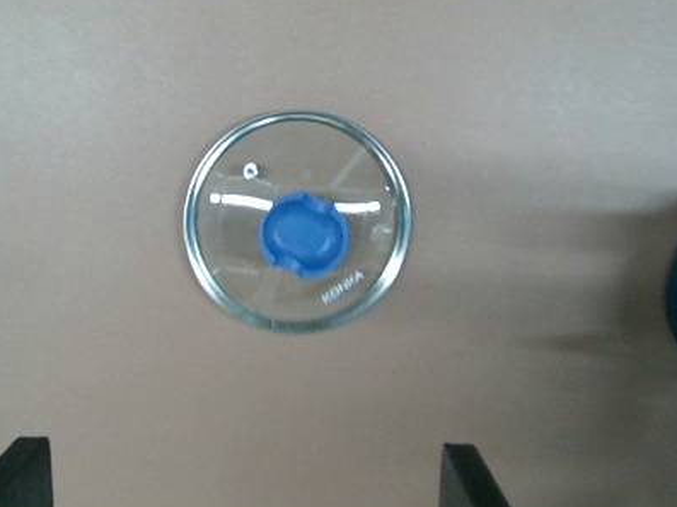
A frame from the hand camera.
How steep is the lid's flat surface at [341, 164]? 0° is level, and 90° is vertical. 0 degrees
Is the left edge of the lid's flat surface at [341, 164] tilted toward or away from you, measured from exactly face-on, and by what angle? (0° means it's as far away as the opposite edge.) Toward by 7 degrees
